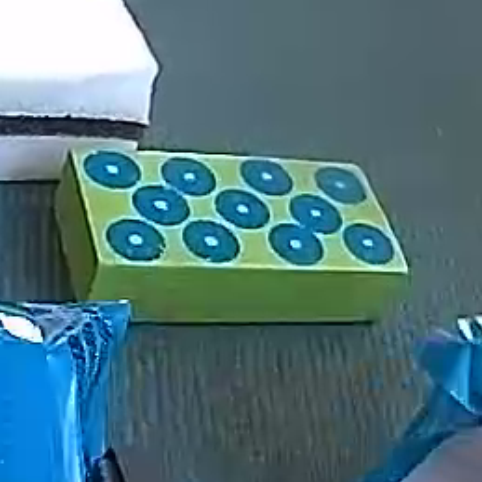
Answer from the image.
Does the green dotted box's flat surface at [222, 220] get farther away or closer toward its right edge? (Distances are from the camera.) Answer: farther away
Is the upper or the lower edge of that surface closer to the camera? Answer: lower
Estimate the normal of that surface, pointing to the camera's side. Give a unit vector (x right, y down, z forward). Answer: x=0.32, y=-0.68, z=-0.66
